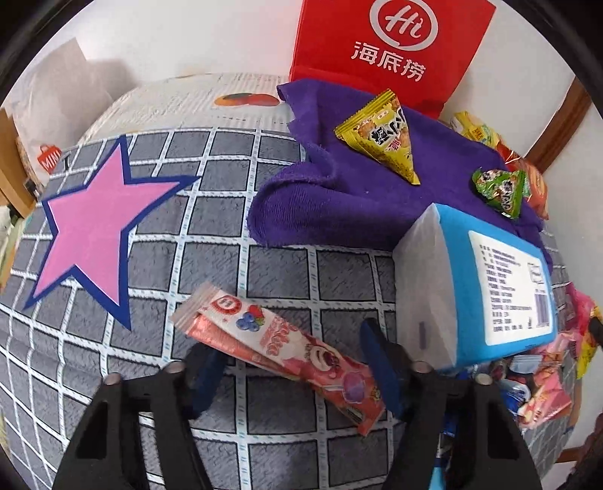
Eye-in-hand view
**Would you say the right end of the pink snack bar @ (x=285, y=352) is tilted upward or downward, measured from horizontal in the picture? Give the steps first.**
Ends: right (x=388, y=400); left (x=187, y=292)
Result: Down.

